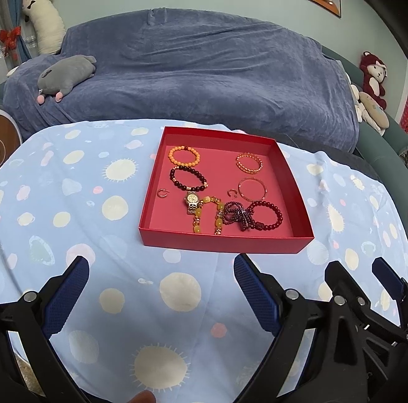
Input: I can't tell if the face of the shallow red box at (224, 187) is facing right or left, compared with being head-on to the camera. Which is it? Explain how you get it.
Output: Normal (right, down, forward): [0.13, -0.62, -0.77]
Result: Right
